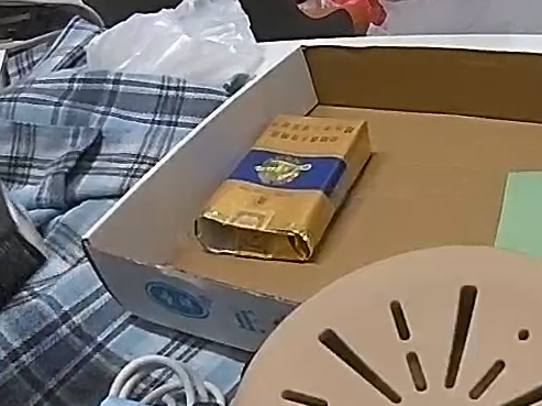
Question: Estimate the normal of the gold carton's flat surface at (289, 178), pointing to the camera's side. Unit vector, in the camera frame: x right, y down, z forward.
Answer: (-0.21, -0.76, -0.61)

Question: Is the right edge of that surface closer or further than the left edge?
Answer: closer

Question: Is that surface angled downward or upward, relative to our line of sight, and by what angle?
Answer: 53 deg up

